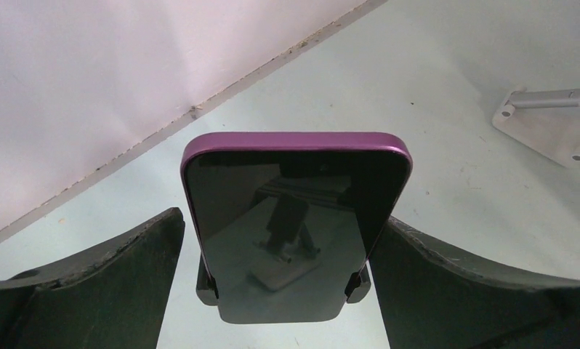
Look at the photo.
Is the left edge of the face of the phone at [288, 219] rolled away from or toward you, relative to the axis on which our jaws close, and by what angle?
toward me by 1°
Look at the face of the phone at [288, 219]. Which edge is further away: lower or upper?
the lower edge
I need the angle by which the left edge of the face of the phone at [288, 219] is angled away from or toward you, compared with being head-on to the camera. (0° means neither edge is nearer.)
toward me by 5°
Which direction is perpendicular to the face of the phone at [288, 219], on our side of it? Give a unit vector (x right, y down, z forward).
(0.06, 0.71, -0.70)
